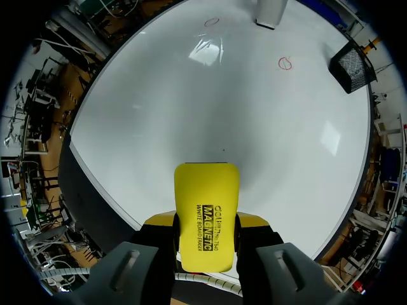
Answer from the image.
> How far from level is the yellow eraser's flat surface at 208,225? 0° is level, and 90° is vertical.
7°
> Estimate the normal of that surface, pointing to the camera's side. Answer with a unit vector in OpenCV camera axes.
[-0.03, -0.11, -0.99]
